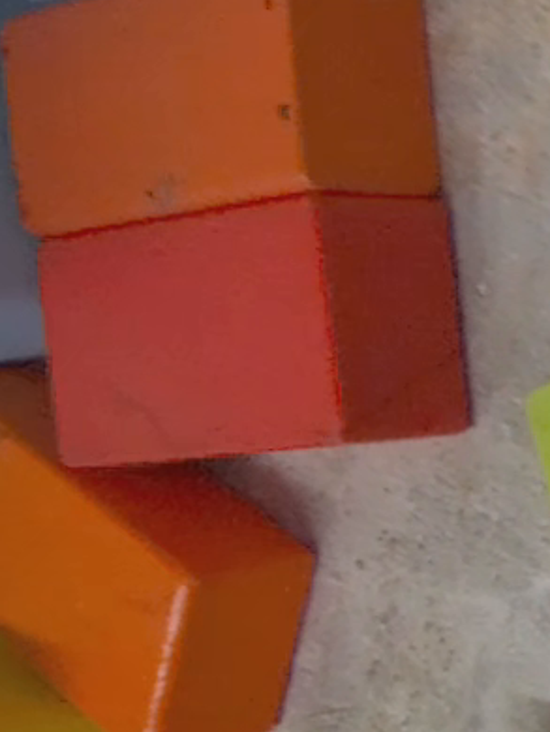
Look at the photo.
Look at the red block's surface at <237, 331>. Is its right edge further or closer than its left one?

closer

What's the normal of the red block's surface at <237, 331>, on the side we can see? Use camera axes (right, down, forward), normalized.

x=-0.89, y=0.08, z=-0.45

